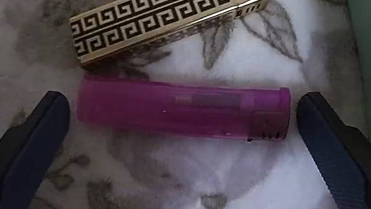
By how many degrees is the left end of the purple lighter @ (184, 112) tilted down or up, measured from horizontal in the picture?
Up by 4 degrees
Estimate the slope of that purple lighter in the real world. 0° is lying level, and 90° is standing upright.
1 degree
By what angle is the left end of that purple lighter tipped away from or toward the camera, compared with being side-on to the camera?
Away from the camera by 5 degrees
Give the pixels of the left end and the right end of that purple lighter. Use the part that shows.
(77, 99) and (291, 116)
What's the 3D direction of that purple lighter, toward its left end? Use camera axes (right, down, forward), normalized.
[-0.99, -0.08, 0.07]
